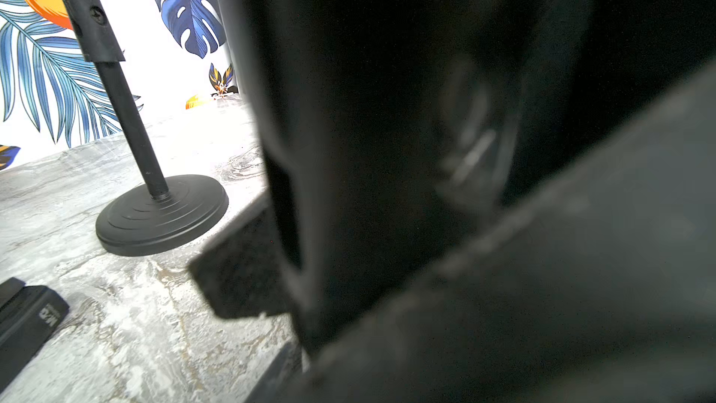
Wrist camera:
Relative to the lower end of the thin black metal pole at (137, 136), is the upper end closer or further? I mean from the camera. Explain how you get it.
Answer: Ends: upper (107, 61); lower (162, 198)
Axis, lower to upper (right, down, forward): (-0.01, -0.89, -0.45)
Result: Closer.
